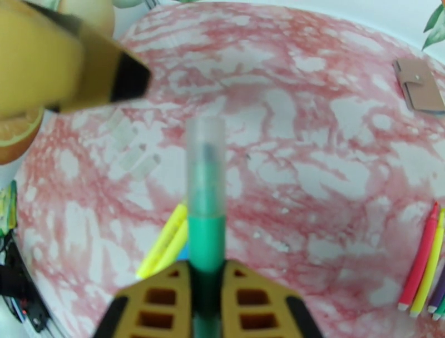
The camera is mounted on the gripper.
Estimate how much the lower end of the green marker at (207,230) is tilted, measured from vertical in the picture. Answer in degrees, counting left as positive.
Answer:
0
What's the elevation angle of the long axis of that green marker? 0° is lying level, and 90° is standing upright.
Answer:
26 degrees.
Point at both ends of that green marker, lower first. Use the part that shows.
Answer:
(207,337) and (207,118)
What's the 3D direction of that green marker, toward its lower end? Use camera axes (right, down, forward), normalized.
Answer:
x=-0.01, y=1.00, z=0.03
